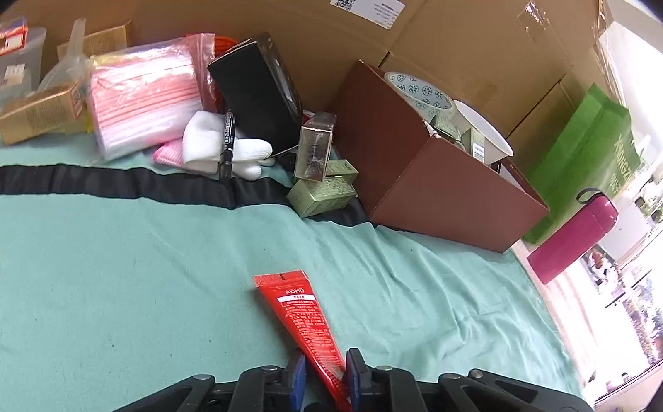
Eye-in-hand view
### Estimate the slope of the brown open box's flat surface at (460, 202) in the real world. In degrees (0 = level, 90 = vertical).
89°

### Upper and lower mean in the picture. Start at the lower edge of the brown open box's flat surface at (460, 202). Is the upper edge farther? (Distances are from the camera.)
no

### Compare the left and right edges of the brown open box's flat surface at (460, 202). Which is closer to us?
left

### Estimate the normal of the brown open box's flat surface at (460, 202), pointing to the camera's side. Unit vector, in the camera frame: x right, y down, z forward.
x=0.25, y=0.71, z=-0.66

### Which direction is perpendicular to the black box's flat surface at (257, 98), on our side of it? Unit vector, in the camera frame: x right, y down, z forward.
x=0.15, y=0.61, z=-0.77

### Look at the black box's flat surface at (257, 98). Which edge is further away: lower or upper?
lower

